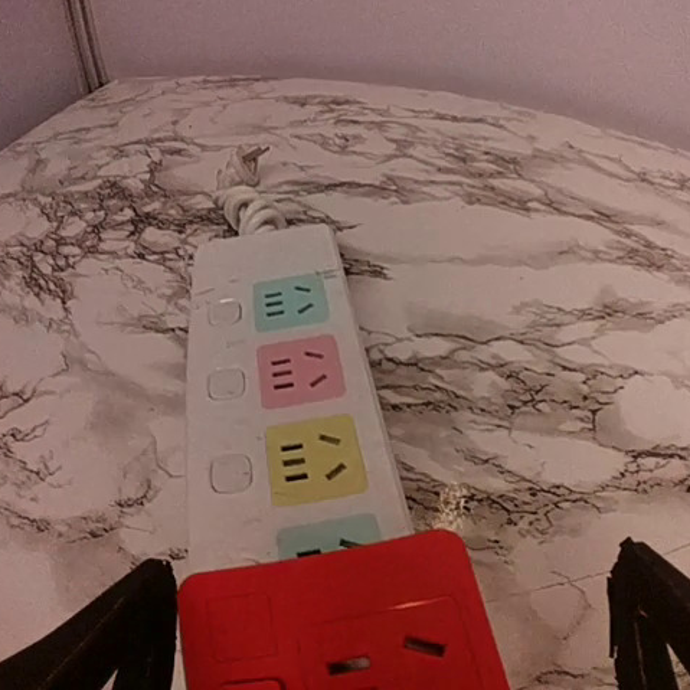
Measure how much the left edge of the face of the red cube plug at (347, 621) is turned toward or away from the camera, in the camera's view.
4 deg away

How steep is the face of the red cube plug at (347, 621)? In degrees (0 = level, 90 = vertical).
2 deg

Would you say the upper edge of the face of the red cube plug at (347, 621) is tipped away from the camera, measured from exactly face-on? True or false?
true

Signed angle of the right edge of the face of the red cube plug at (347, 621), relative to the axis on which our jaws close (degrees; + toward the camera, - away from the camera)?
1

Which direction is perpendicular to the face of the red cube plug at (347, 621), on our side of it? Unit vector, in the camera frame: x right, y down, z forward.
(-0.07, -0.65, -0.76)

